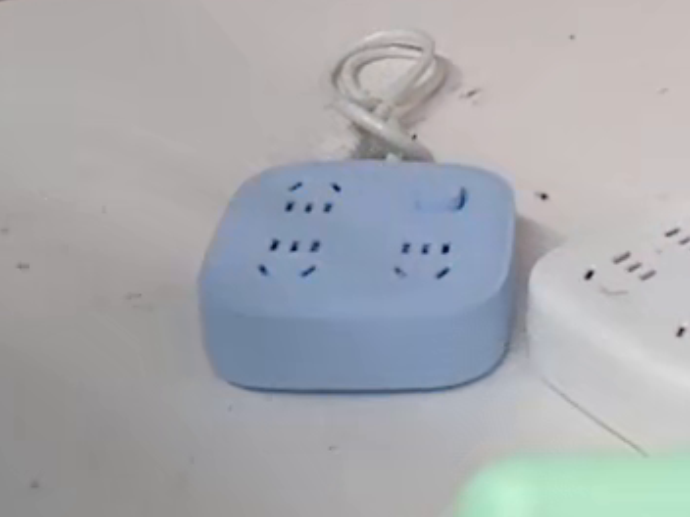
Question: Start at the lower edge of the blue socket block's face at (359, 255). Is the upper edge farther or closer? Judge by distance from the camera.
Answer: farther

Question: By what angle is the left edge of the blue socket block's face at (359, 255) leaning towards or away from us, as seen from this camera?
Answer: away from us by 5 deg

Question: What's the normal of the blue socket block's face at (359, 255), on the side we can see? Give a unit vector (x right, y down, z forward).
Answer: x=-0.05, y=-0.86, z=-0.51

